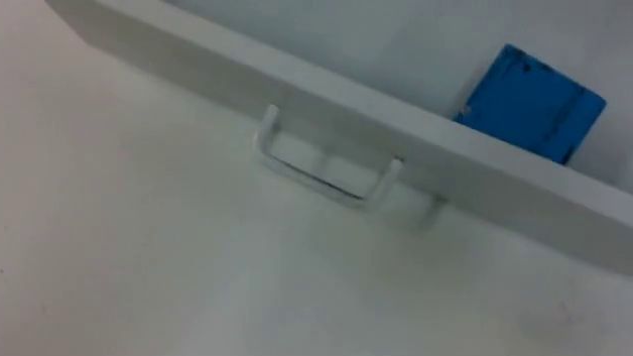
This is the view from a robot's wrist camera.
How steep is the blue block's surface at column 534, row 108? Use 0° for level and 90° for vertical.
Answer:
6 degrees
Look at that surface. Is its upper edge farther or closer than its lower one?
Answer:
farther
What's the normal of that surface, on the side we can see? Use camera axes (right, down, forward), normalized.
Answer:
x=-0.14, y=-0.31, z=-0.94
